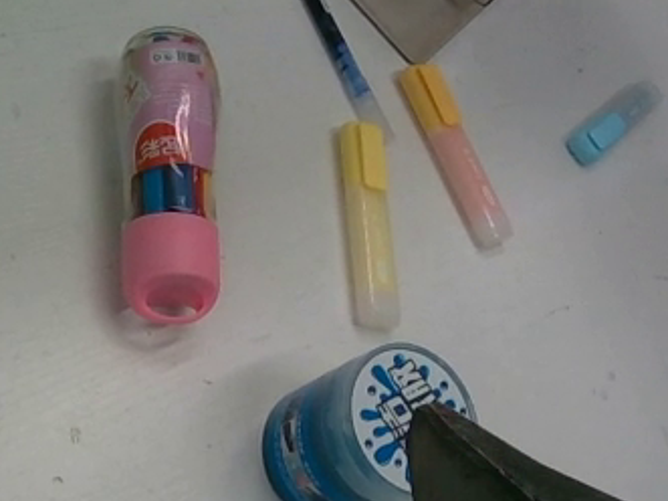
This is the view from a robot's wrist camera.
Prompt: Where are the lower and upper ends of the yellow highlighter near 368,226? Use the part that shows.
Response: 377,329 and 360,121

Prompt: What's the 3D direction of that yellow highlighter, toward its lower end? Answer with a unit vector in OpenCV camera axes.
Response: [0.07, 0.95, -0.32]

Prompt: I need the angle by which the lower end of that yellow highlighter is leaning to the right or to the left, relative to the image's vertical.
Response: 5 degrees to the right

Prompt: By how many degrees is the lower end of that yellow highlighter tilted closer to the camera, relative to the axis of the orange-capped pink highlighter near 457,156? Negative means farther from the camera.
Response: 11

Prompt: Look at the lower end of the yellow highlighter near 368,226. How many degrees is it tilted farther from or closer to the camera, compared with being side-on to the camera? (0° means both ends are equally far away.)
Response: 20 degrees closer to the camera

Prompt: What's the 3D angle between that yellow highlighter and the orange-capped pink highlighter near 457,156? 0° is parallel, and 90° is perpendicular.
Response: 21 degrees

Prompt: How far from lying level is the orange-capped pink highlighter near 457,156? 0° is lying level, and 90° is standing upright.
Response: 3 degrees

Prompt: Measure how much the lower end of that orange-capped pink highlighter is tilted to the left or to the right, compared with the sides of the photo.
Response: 24 degrees to the right

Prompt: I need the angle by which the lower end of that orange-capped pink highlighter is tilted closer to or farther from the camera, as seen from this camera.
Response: 12 degrees closer to the camera

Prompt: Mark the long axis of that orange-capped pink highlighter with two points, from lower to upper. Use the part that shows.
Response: 497,246 and 415,65

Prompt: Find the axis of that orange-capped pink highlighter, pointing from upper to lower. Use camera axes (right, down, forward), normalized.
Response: [0.39, 0.91, -0.16]

